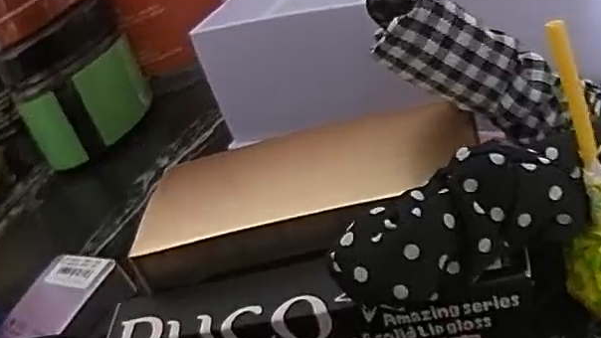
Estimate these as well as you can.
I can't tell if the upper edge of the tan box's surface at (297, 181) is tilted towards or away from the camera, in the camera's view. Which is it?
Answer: Away
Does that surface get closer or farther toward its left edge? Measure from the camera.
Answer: Farther
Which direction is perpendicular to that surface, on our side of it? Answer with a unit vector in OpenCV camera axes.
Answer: (-0.32, -0.78, -0.53)
